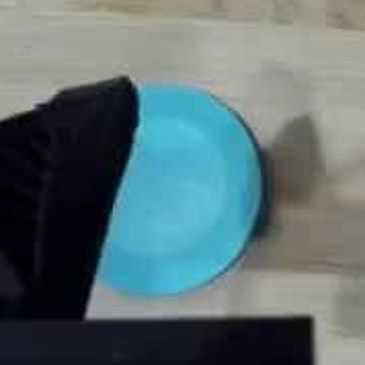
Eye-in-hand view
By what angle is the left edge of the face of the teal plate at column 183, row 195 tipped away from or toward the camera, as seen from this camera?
13° away
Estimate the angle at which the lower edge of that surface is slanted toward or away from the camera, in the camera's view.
1° toward
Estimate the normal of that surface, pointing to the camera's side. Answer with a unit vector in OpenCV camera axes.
x=-0.22, y=-0.03, z=-0.97
